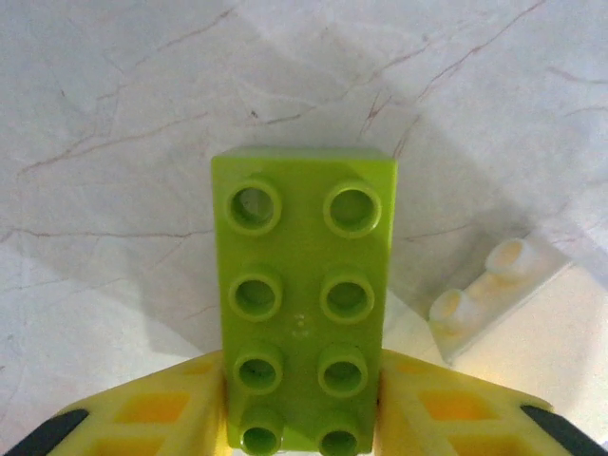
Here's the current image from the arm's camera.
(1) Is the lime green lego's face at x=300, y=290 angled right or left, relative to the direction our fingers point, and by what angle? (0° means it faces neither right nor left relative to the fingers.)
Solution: Left by 3°.
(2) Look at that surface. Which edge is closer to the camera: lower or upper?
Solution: The upper edge.
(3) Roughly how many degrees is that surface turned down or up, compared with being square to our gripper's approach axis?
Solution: Up by 11°.
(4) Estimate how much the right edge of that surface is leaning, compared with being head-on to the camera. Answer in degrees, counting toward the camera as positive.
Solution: 3
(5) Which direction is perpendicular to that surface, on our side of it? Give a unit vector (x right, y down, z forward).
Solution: x=-0.04, y=0.26, z=-0.97
